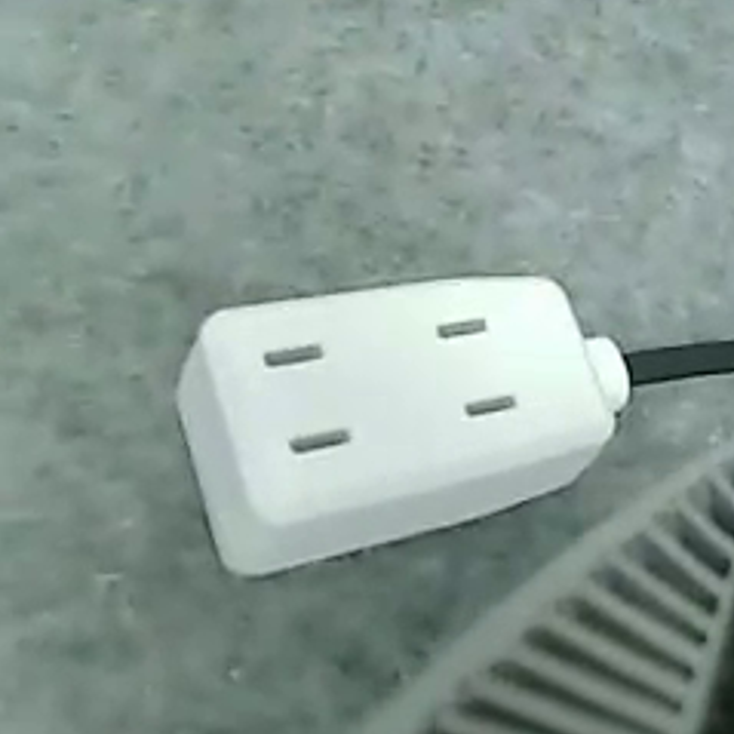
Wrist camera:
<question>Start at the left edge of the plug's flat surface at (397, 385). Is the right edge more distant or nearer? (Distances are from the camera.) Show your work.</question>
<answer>Normal (right, down, forward): x=0.22, y=-0.43, z=-0.87
Result: more distant</answer>
